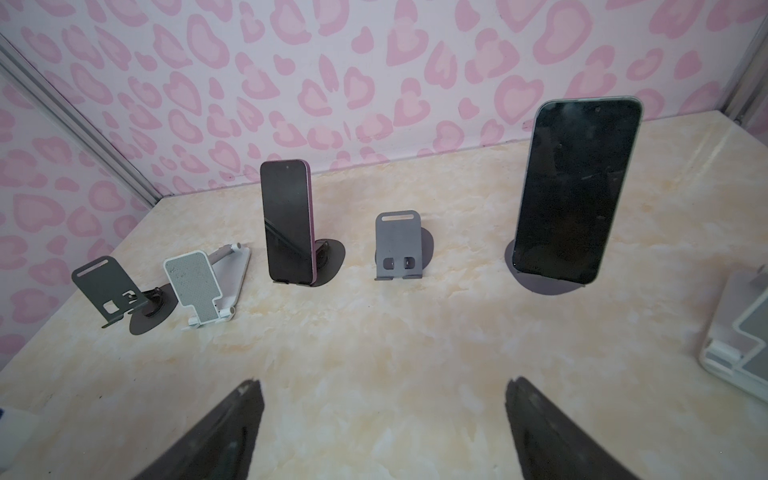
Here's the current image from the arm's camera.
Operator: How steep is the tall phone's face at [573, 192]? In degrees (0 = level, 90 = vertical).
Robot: 58°
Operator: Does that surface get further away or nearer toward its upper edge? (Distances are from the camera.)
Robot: nearer
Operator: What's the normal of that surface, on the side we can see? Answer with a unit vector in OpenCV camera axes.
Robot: (-0.46, 0.28, -0.84)
